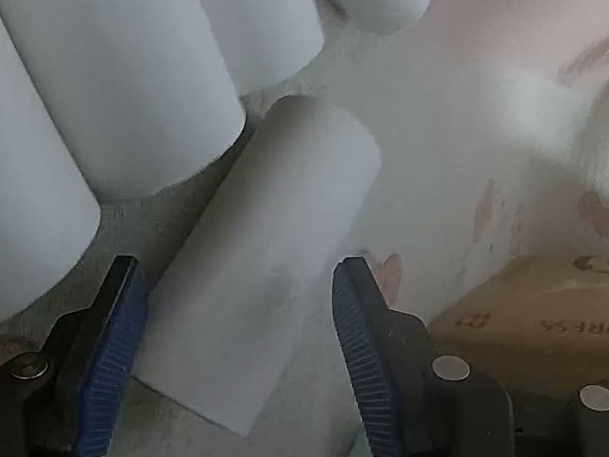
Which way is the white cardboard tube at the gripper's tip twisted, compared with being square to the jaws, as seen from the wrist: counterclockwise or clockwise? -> CW
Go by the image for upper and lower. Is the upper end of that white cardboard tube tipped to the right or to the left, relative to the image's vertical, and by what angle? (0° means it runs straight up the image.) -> right by 28°
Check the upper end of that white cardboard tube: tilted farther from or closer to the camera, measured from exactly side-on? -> farther
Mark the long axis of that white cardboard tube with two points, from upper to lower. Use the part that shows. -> (339, 106) and (177, 405)
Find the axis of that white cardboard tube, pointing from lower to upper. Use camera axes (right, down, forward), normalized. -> (0.43, -0.85, 0.29)
